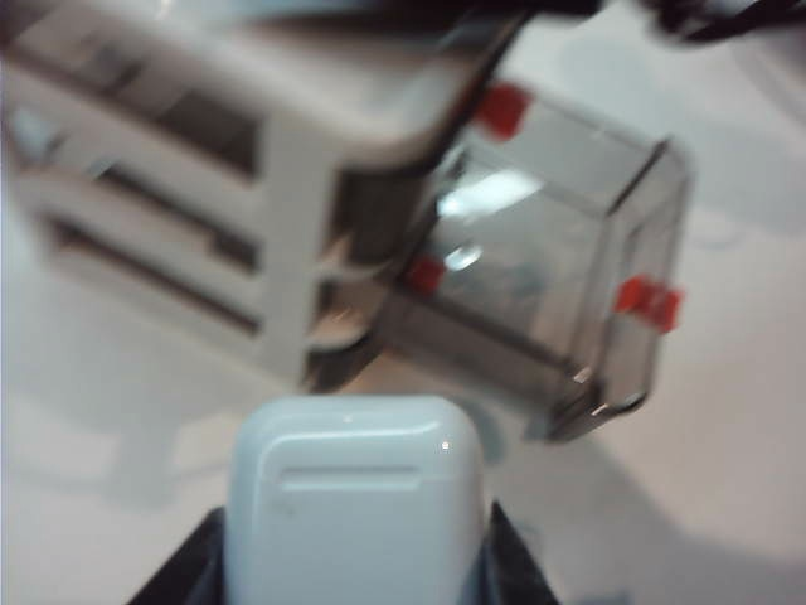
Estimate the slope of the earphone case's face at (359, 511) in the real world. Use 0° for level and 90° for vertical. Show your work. Normal (right, down, forward): [0.01, -0.20, -0.98]
Up: [0.17, -0.48, -0.86]
Result: 20°
